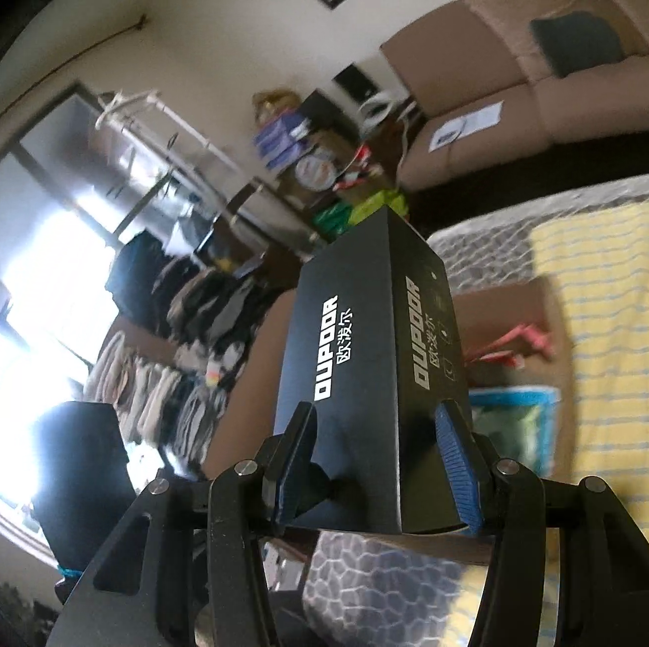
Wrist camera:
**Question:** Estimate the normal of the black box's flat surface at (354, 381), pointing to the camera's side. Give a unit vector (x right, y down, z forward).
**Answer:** (-0.69, -0.45, -0.56)

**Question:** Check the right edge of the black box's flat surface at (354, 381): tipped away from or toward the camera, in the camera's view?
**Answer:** toward

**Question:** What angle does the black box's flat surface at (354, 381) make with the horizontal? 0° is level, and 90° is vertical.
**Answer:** 7 degrees

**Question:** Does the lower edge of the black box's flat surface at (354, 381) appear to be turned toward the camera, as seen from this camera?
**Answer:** yep

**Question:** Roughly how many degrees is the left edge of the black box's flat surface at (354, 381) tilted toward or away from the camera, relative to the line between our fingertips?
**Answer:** 37 degrees away

